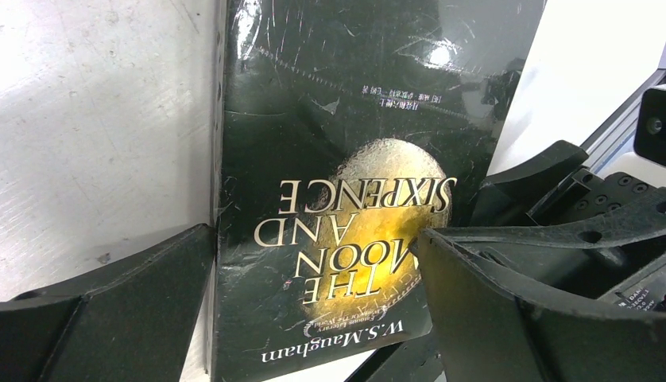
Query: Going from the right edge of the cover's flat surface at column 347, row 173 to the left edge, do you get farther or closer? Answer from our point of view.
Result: closer
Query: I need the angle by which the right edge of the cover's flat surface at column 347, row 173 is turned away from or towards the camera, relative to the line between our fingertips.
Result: away from the camera by 26°
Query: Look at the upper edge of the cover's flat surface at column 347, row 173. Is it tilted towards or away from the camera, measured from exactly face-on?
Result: towards the camera
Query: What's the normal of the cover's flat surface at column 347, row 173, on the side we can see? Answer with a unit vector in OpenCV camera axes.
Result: (0.44, 0.38, -0.81)
